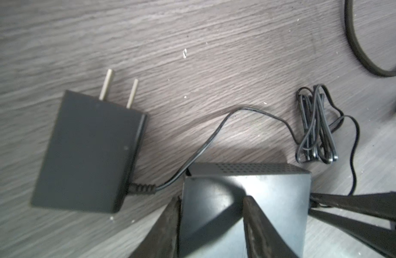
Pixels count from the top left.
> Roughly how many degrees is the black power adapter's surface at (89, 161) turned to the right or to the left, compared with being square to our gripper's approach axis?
right by 21°
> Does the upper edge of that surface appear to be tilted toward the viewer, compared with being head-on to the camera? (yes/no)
yes
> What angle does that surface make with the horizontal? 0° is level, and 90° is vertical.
1°
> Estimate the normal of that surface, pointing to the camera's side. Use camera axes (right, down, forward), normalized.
x=0.26, y=0.08, z=-0.96
